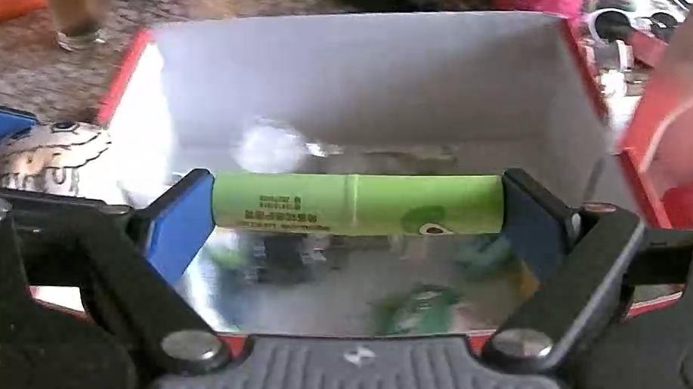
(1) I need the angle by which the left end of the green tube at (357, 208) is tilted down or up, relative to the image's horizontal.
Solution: 2 deg up.
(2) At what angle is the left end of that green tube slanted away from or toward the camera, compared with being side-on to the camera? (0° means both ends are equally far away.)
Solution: 1 deg away.
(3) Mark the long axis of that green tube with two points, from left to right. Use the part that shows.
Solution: (211, 200) and (503, 208)
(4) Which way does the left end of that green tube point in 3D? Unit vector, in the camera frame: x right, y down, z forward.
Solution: (-1.00, -0.03, 0.04)
